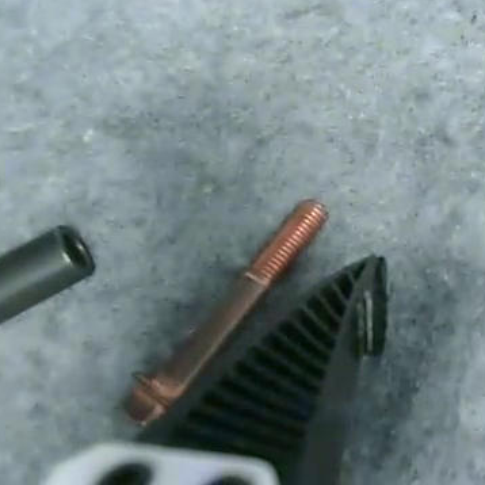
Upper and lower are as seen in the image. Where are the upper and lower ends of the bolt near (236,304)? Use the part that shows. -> (321,204) and (136,422)
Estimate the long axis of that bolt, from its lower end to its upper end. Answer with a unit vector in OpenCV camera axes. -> x=0.64, y=-0.76, z=0.14
